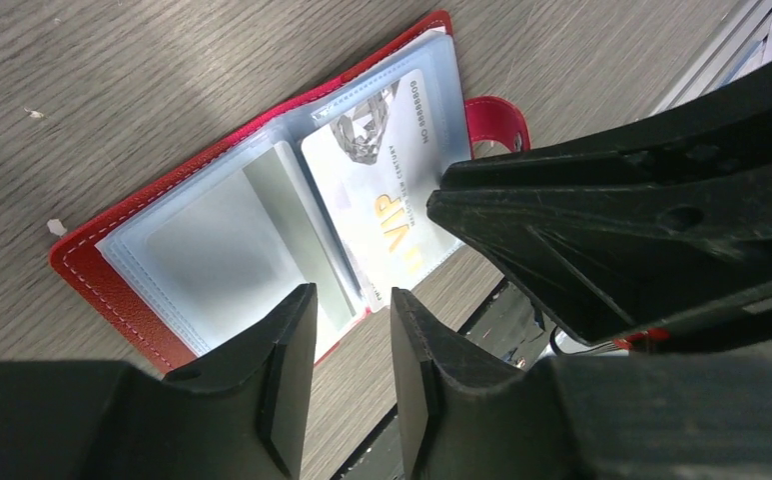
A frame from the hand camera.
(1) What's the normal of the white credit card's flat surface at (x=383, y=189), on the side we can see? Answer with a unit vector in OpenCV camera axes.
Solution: x=0.61, y=0.37, z=-0.70
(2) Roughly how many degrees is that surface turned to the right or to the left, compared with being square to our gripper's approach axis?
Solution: right by 37 degrees
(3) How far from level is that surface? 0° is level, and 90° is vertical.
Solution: 3 degrees
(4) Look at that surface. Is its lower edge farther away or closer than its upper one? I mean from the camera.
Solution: farther away
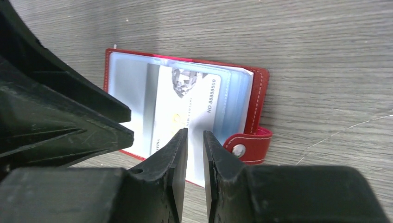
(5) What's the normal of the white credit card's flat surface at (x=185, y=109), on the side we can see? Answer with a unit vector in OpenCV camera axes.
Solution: x=-0.48, y=0.12, z=-0.87
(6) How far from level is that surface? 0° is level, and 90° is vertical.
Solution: 3 degrees
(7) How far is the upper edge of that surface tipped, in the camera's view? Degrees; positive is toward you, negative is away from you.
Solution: 7
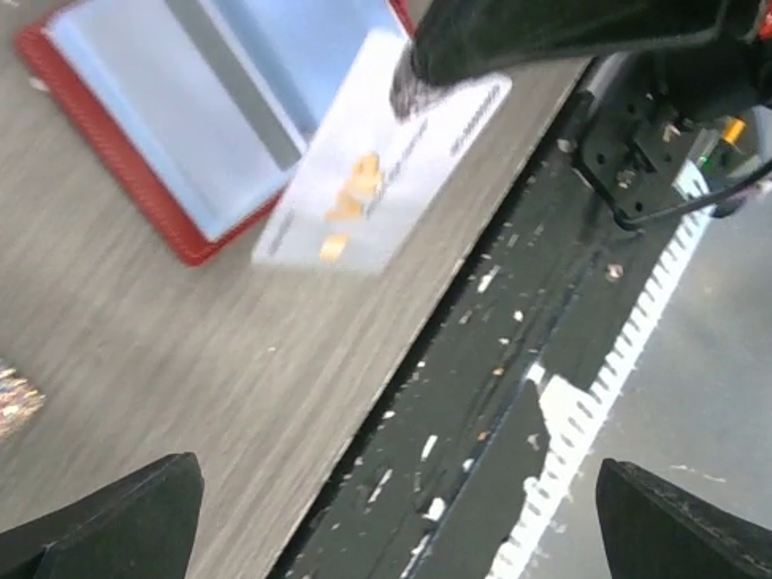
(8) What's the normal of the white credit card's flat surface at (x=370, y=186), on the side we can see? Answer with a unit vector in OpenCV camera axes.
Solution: x=0.33, y=0.75, z=-0.58
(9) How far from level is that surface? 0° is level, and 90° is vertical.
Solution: 51 degrees
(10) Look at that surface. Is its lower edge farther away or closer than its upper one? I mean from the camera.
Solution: farther away
